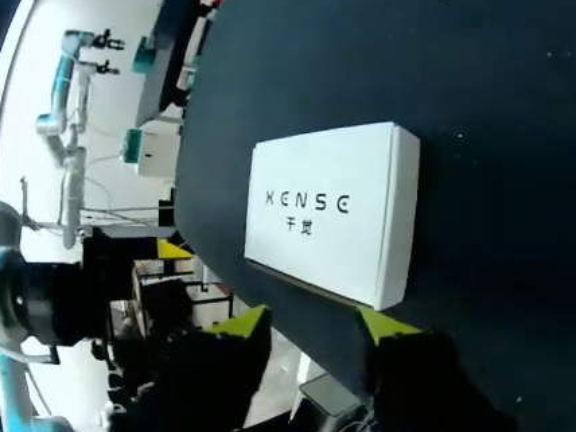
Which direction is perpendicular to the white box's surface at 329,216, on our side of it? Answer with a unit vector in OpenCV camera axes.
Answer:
x=-0.79, y=-0.03, z=-0.62
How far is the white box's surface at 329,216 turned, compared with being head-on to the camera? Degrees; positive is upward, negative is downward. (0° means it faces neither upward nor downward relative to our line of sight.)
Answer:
2
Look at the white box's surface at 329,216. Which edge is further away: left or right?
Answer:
the left edge
